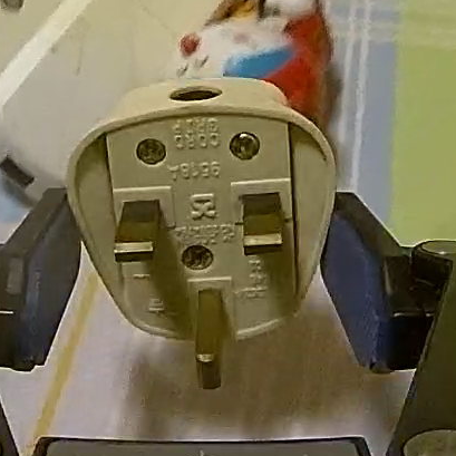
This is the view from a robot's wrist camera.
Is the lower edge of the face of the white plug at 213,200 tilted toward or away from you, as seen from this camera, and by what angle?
Away by 18°.
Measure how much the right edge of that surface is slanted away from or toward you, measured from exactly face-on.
0°.
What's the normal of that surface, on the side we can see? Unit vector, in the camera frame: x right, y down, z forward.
(0.02, 0.34, -0.94)
